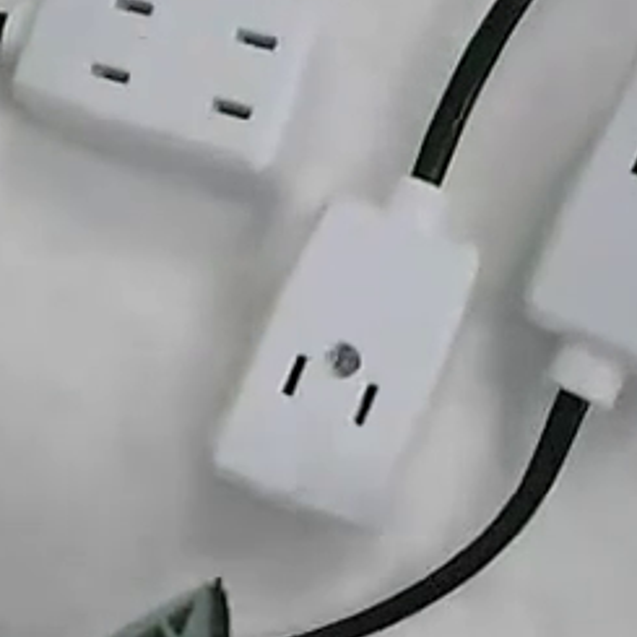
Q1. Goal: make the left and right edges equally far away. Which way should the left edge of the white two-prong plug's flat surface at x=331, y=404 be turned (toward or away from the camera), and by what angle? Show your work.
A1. Normal (right, down, forward): [-0.14, -0.17, -0.97]
Result: turn it toward the camera by 7 degrees

